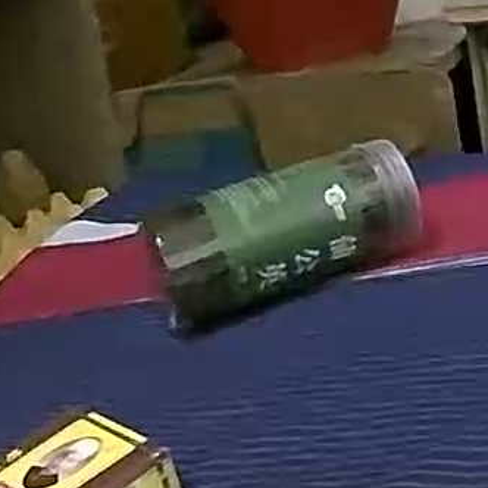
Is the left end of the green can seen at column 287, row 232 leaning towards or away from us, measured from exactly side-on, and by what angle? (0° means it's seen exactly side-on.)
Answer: 18 degrees towards
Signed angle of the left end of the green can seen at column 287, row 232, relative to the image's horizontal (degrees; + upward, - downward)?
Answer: -22
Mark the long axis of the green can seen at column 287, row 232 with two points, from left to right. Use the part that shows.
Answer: column 162, row 284 and column 415, row 184
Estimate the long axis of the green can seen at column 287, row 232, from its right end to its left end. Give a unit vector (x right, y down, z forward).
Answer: x=-0.90, y=0.35, z=-0.25
